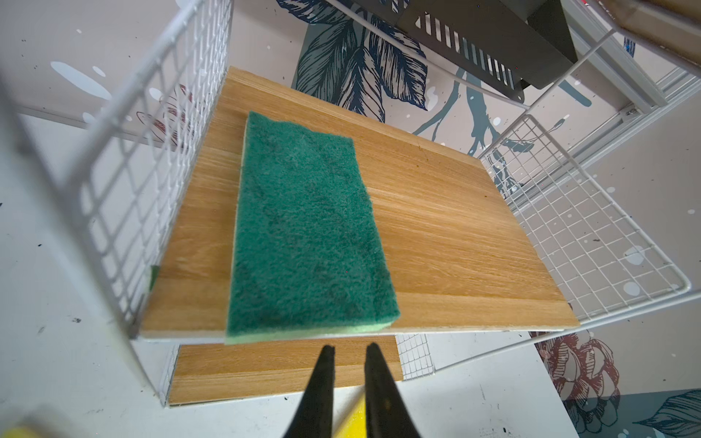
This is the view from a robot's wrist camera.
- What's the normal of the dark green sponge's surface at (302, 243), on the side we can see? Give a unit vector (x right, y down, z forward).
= [0.39, -0.56, -0.73]
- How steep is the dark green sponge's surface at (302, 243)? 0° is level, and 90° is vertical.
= 2°
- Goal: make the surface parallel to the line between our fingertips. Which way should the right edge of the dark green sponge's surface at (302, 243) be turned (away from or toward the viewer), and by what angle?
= Turn it toward the viewer by 22°
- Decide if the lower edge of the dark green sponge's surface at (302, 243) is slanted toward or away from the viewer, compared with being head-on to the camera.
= Toward
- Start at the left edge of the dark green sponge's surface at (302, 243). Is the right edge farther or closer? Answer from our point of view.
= Farther
